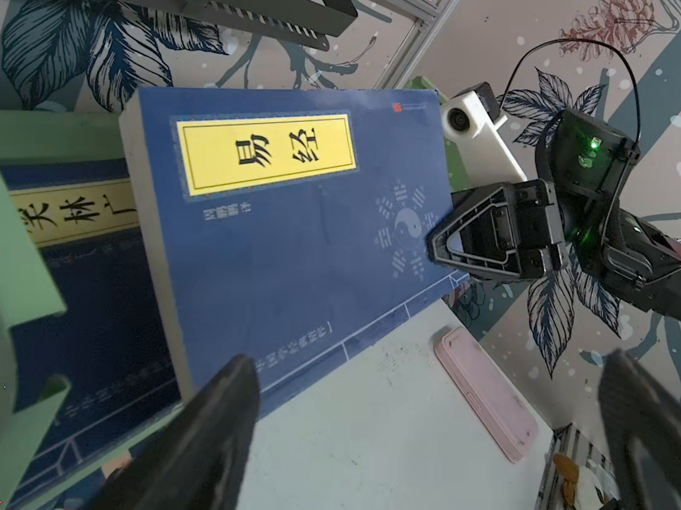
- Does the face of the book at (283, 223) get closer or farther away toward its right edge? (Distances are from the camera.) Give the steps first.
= Normal (right, down, forward): (0.61, 0.00, -0.79)
Result: Farther away
